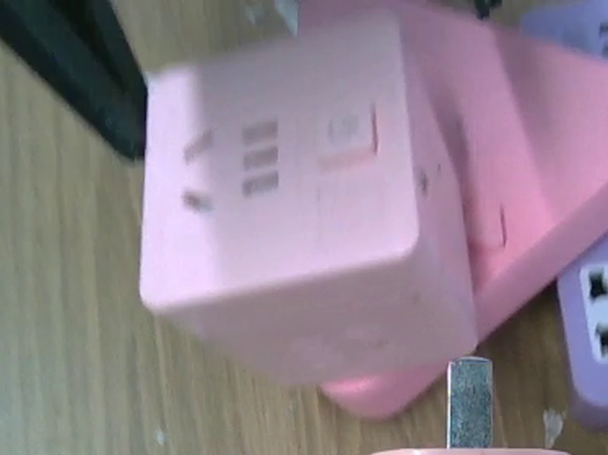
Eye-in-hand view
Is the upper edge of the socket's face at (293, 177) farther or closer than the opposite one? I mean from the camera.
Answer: Farther.
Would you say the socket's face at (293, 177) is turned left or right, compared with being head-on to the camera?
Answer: Left.
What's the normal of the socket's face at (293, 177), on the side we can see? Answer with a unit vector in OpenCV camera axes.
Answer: (-0.39, -0.49, -0.78)
